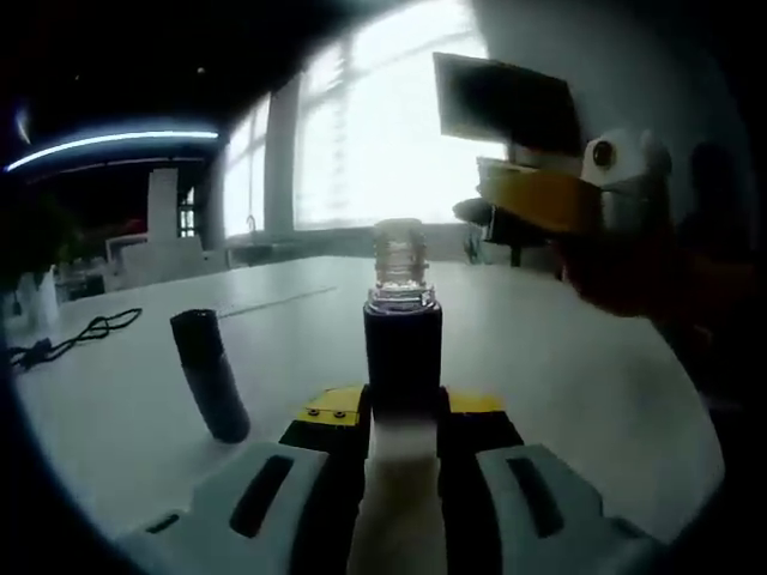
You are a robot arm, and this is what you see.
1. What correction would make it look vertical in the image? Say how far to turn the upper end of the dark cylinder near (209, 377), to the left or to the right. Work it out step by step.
Ends: upper (191, 309); lower (237, 442)
Result: turn it 19 degrees right
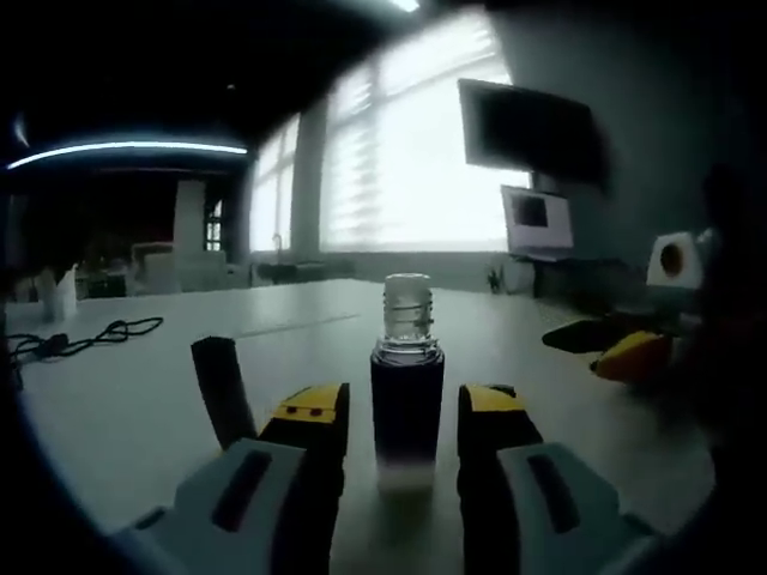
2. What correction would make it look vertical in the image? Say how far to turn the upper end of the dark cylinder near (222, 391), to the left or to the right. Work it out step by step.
Ends: upper (209, 337); lower (241, 444)
Result: turn it 17 degrees right
